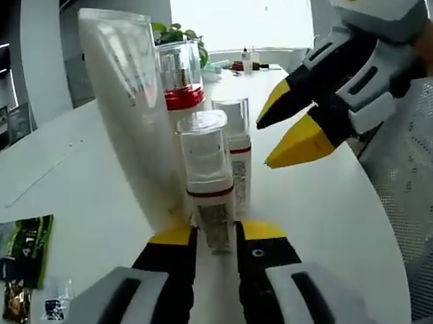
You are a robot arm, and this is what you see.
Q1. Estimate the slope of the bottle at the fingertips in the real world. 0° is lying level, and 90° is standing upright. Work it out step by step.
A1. Ends: lower (222, 253); upper (197, 112)
Axis, upper to lower (right, down, forward): (0.12, 0.88, 0.47)
Up: (-0.08, -0.83, -0.56)
Result: 84 degrees

